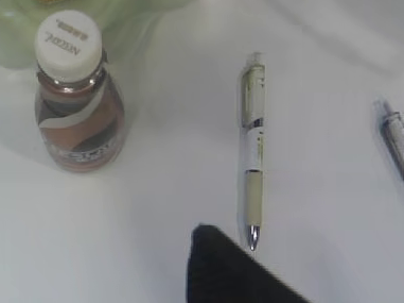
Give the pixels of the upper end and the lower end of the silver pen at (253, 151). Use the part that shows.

(253, 53) and (254, 250)

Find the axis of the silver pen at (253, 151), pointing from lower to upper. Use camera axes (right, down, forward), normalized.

[0.04, -0.95, 0.31]

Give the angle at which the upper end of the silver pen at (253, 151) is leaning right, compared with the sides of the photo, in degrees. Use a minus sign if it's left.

0

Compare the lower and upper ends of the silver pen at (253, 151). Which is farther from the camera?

Upper

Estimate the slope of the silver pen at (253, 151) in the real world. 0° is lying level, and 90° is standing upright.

1°

